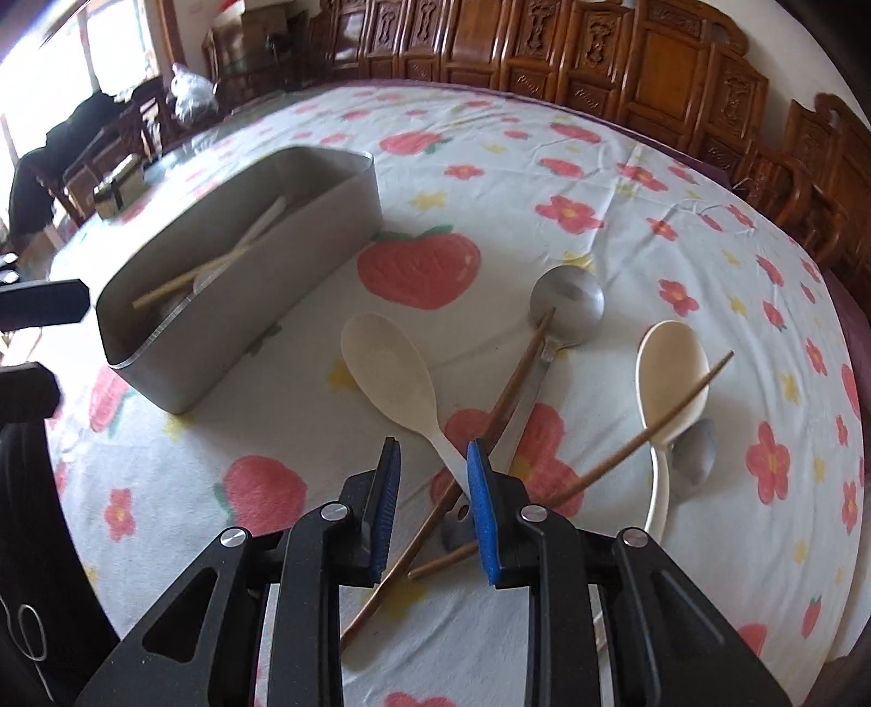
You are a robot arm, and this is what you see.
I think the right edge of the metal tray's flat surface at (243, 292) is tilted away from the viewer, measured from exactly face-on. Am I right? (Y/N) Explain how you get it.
Normal (right, down, forward): [0.82, 0.49, -0.31]
Result: Y
